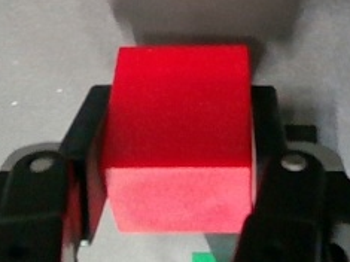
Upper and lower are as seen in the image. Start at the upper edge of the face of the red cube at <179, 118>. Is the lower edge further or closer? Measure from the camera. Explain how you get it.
Normal (right, down, forward): (-0.03, -0.51, -0.86)
Result: Closer
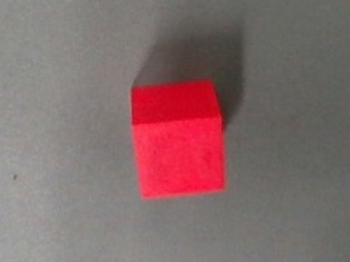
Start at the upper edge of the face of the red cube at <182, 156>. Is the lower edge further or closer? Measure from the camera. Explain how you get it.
Normal (right, down, forward): (0.07, 0.46, -0.89)
Result: Further
